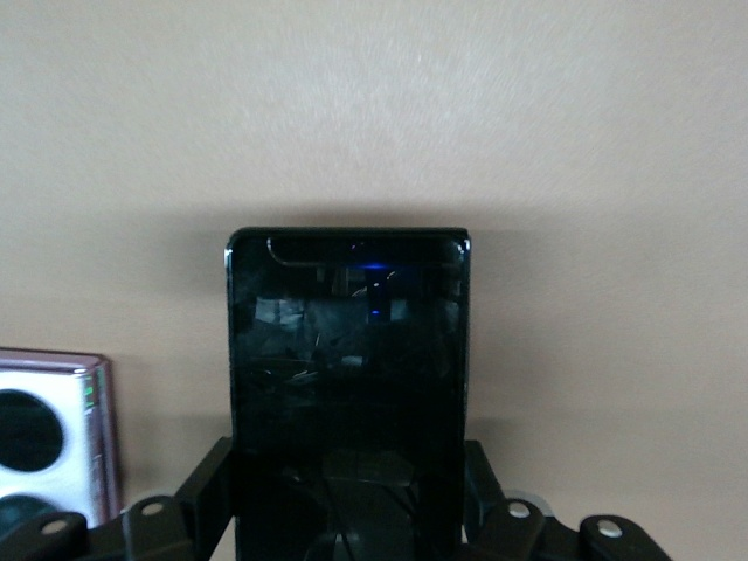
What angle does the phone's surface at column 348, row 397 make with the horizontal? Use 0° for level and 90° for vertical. 7°
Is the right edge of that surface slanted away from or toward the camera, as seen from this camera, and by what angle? toward the camera by 6°
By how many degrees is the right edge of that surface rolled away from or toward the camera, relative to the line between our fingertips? toward the camera by 2°
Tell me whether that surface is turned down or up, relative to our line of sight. down
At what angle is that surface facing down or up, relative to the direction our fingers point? down by 2°
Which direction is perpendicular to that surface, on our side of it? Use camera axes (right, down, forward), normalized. x=-0.05, y=0.12, z=-0.99
